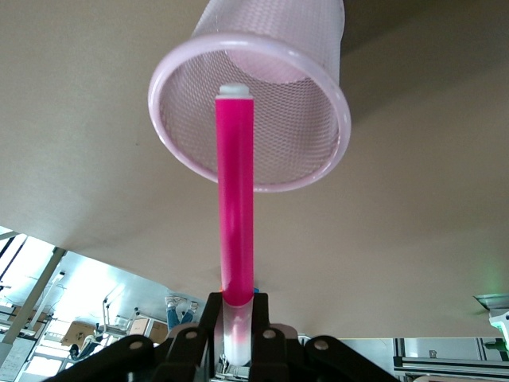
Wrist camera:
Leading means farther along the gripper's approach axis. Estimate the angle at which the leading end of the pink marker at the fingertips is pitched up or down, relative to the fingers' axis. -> Down by 72 deg
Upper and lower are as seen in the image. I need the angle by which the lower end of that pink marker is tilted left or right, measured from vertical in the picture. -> 0 deg
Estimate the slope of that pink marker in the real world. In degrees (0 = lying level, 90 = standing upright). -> 33 deg
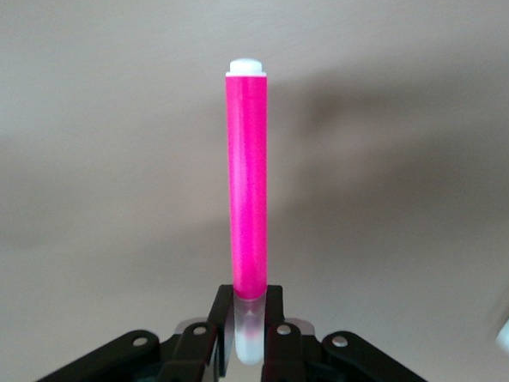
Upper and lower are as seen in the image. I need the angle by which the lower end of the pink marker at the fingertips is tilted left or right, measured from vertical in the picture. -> Right by 1 deg
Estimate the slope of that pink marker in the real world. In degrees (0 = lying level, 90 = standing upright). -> 9 deg
